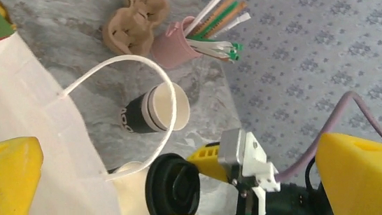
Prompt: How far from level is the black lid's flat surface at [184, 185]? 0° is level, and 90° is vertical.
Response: 3°

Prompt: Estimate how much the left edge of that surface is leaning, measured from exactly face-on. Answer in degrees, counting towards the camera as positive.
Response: 47

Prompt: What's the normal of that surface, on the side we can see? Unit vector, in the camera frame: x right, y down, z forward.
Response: [0.75, -0.25, -0.62]

